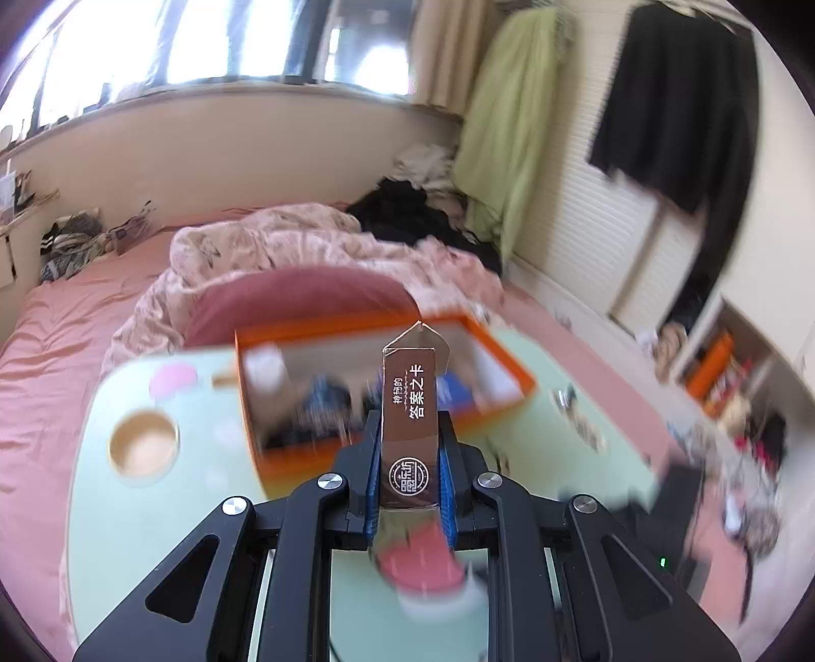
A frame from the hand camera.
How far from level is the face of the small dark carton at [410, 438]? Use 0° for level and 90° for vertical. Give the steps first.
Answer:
Normal (right, down, forward): x=0.06, y=-0.45, z=-0.89
Up: x=0.20, y=-0.81, z=-0.54
Result: 30 degrees.
